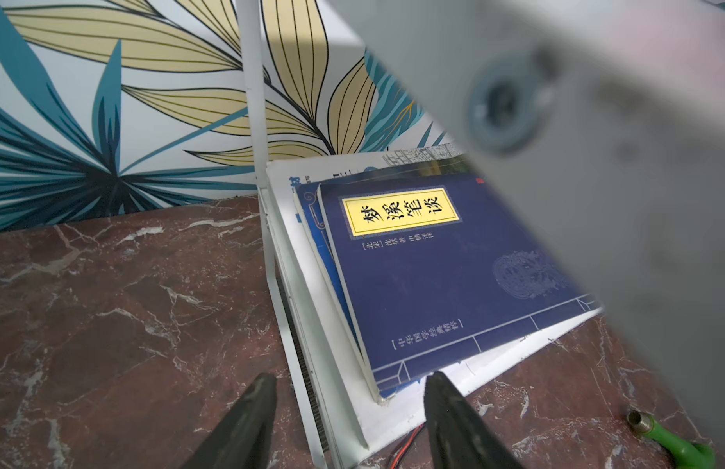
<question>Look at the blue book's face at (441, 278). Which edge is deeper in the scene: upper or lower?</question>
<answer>Upper.</answer>
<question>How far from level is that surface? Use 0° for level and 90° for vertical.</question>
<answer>2°.</answer>
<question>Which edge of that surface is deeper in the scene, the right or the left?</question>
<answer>Right.</answer>
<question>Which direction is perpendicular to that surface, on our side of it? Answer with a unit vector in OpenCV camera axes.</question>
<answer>(0.25, -0.57, -0.78)</answer>
